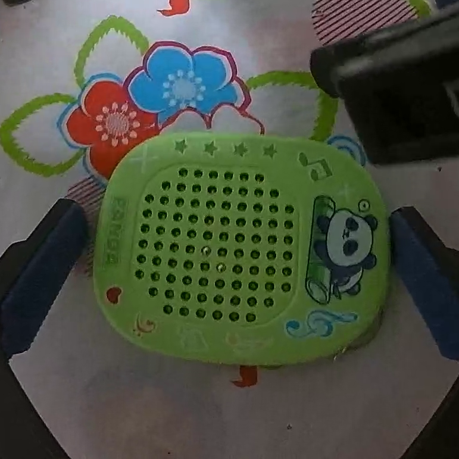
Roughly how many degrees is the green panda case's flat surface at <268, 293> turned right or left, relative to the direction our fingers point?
3 degrees left.
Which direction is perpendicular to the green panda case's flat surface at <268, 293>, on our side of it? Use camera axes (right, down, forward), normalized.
[-0.03, -0.14, -0.99]
